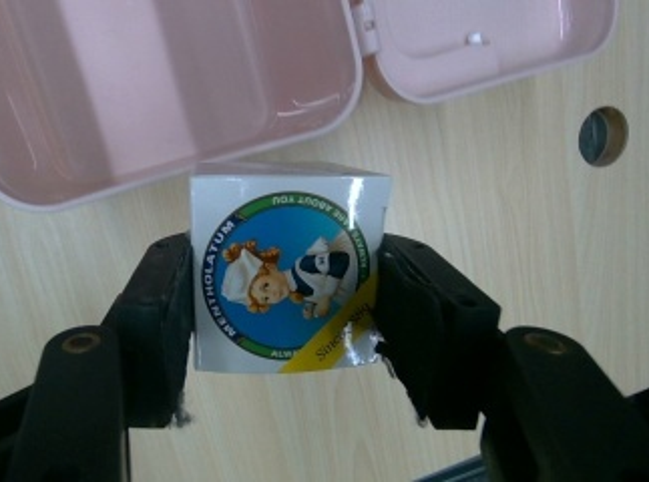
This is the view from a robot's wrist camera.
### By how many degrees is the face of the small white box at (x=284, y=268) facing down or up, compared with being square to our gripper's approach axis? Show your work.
Normal (right, down, forward): (0.21, 0.20, -0.96)
Fingers: (-0.17, -0.31, 0.94)
Result: 6° up

